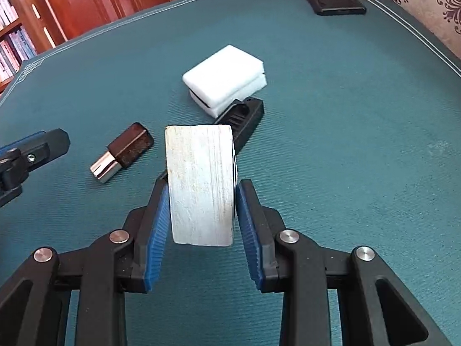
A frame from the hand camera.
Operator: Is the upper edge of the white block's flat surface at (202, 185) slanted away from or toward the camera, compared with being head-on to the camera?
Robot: toward the camera
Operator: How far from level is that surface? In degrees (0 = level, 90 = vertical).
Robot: 45 degrees
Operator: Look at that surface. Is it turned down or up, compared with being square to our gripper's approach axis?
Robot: up
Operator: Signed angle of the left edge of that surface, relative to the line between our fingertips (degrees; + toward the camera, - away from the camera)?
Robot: -8
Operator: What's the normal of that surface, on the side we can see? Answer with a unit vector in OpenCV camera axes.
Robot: [-0.02, 0.21, -0.98]
